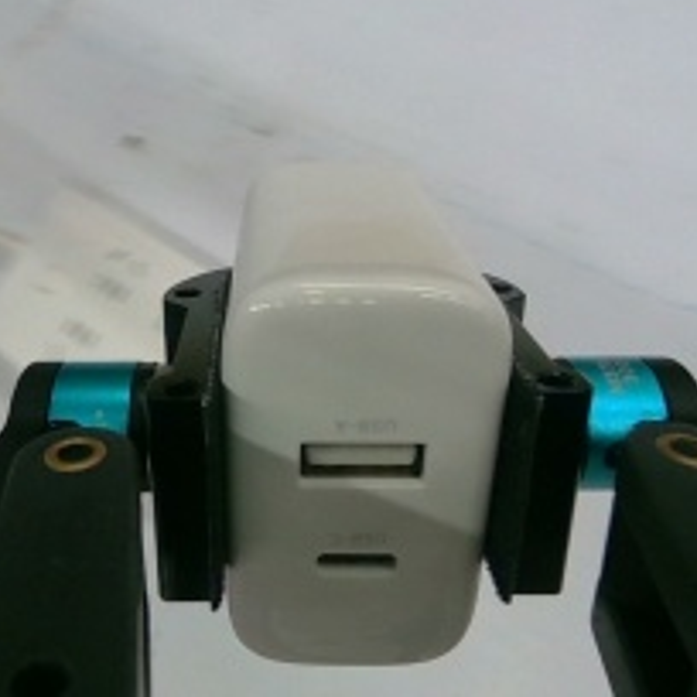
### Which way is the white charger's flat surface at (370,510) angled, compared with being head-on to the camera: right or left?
right

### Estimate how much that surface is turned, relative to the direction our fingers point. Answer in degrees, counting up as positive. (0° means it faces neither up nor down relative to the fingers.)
-2

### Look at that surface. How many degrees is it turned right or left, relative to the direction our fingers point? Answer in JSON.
{"direction": "left", "degrees": 1}

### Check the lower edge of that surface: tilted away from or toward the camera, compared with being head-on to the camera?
away

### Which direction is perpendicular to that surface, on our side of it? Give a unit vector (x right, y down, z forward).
(0.10, 0.42, -0.90)

